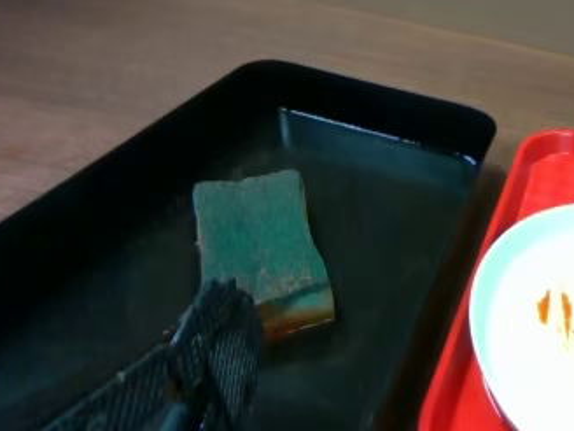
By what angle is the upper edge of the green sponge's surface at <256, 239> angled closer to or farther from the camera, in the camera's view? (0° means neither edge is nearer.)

45 degrees farther from the camera

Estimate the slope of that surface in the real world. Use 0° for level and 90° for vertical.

3 degrees

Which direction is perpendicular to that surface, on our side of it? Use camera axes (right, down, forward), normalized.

(-0.06, -0.73, -0.68)

